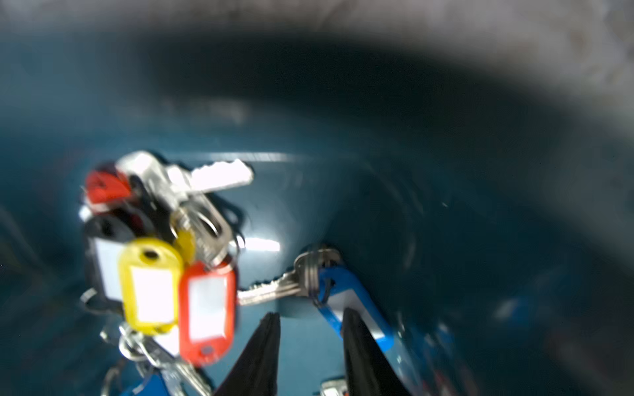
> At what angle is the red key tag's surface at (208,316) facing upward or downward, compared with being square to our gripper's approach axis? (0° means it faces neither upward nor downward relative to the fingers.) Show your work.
Normal (right, down, forward): (0.18, 0.34, -0.92)
Fingers: (-0.01, -0.45, 0.89)
Result: 7° up
